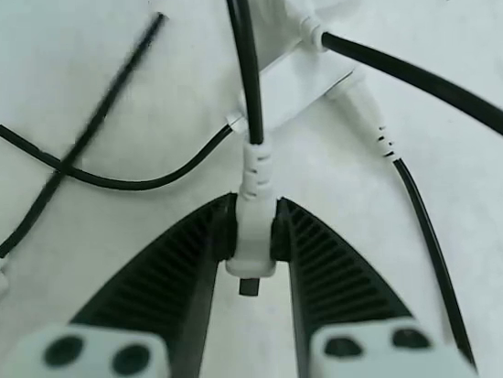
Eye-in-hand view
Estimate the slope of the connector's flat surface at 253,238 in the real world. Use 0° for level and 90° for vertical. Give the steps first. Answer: Normal (right, down, forward): [-0.04, 0.32, -0.95]
Up: [-0.18, -0.08, -0.98]
Result: 24°
